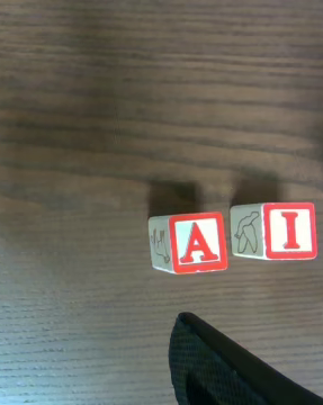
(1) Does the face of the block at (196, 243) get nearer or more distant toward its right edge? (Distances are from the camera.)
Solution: More distant.
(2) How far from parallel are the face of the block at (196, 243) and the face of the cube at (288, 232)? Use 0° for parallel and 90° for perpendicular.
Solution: 1 deg.
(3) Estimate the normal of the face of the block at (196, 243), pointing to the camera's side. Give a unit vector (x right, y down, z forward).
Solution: (0.36, -0.07, -0.93)
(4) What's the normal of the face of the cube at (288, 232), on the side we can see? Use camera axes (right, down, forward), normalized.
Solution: (0.38, -0.08, -0.92)
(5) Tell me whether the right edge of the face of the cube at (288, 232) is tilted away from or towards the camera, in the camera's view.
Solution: Away.
